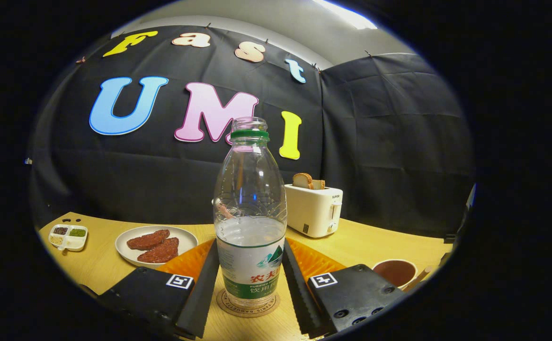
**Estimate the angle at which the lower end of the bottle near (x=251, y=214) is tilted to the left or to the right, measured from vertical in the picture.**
Right by 1 degree

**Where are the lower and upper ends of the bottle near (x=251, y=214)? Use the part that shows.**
(x=254, y=308) and (x=250, y=117)

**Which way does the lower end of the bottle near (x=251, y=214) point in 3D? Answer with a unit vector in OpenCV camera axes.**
x=0.03, y=0.99, z=-0.12

